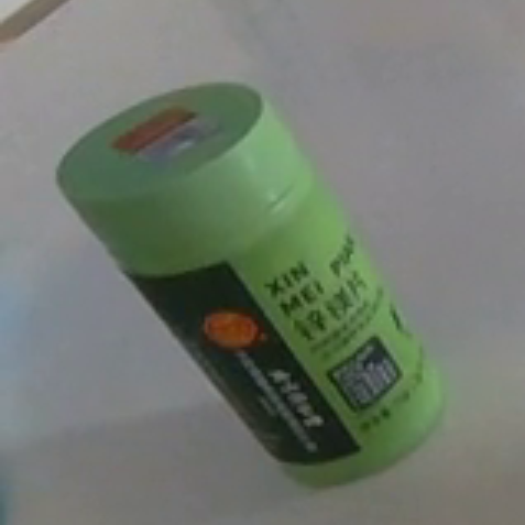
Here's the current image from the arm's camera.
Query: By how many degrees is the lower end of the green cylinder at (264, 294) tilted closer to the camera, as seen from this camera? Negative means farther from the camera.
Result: -29
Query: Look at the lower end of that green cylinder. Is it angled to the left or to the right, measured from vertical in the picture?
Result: To the right.
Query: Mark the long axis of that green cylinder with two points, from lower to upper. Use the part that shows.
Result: (387, 467) and (132, 105)
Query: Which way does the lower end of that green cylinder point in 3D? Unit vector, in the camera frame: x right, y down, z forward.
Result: (0.45, 0.76, 0.46)
